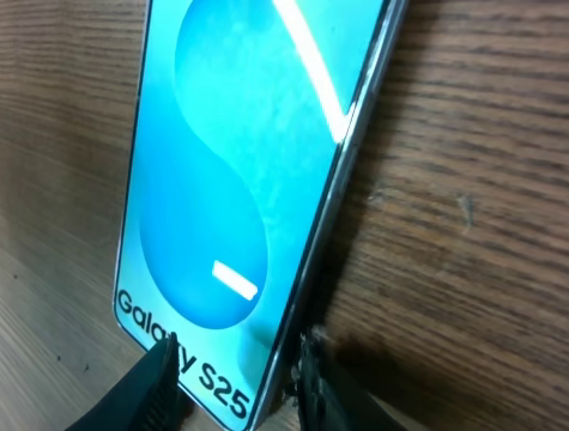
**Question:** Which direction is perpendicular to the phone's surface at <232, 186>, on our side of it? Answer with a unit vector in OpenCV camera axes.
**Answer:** x=-0.54, y=0.17, z=-0.82

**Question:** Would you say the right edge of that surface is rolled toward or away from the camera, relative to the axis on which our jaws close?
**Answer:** toward

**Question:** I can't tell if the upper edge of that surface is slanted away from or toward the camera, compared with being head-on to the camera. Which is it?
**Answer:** toward

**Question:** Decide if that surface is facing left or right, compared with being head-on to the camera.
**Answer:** left

